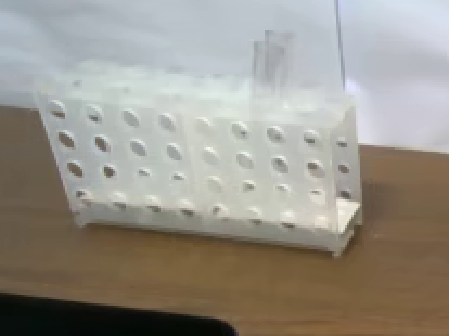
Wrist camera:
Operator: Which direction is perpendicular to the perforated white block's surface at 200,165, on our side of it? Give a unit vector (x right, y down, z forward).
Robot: (-0.43, 0.39, -0.81)
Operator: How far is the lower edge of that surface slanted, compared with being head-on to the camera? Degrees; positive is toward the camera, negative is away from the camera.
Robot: -26
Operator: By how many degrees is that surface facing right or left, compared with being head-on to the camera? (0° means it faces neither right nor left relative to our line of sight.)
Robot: 30° left.
